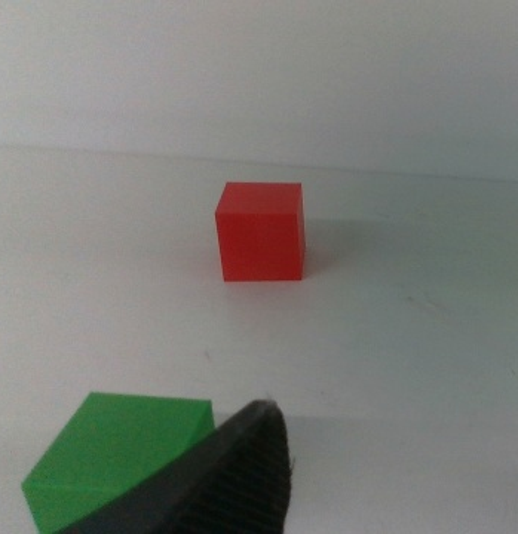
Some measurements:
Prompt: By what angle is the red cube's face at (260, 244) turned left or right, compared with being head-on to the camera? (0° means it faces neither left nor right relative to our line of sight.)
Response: 4 deg left

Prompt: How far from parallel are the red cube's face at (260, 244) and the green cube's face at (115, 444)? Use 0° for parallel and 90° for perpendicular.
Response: 89 deg

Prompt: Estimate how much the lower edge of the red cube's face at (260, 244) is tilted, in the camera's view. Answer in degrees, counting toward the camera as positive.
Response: -30

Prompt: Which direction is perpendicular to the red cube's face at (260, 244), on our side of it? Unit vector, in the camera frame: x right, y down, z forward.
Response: (-0.06, 0.53, -0.84)

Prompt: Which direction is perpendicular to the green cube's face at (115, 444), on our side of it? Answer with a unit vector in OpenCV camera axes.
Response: (-0.09, -0.84, -0.54)

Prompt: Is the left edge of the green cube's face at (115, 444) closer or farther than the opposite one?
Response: farther

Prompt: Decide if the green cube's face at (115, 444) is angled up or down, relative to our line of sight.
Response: up

